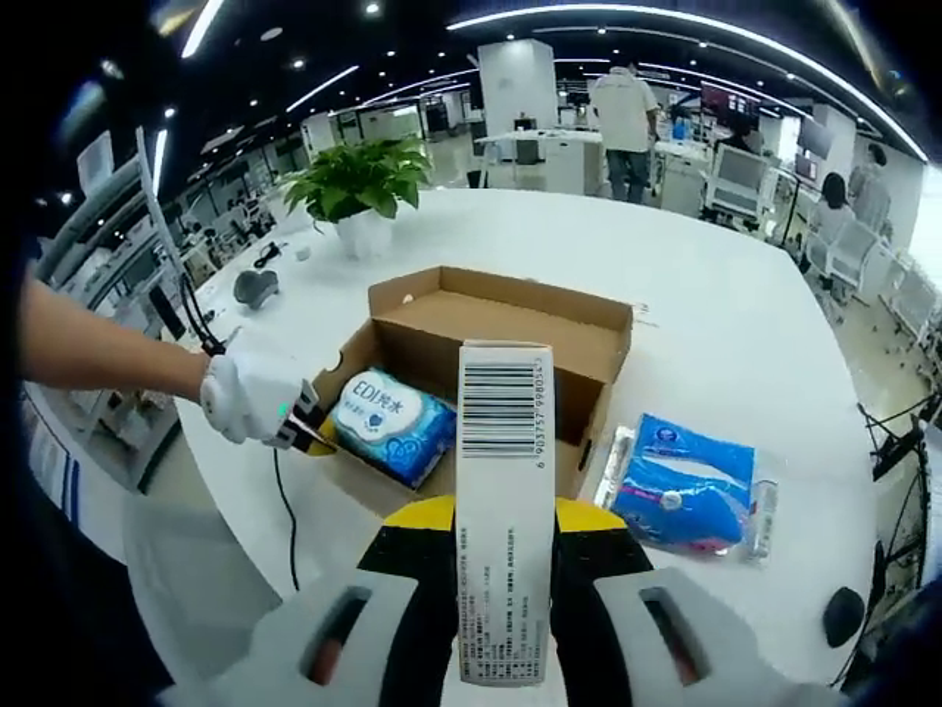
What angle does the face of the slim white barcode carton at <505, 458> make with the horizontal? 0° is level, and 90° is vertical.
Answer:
29°.
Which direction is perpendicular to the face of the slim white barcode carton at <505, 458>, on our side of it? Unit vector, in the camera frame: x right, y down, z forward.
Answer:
[-0.06, -0.30, -0.95]
